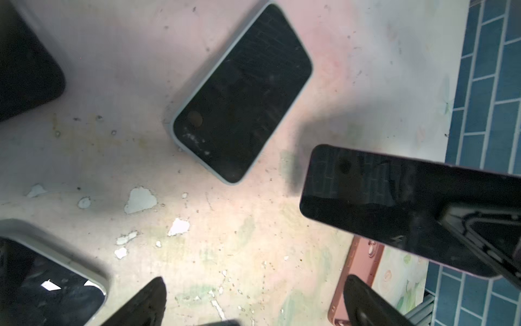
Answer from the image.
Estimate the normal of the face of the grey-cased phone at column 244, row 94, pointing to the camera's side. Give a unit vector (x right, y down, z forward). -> x=0.52, y=0.06, z=-0.85
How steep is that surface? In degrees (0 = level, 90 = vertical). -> 1°
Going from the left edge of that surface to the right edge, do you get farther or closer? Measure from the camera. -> Farther
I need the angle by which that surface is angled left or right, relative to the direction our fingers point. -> Right by 30°
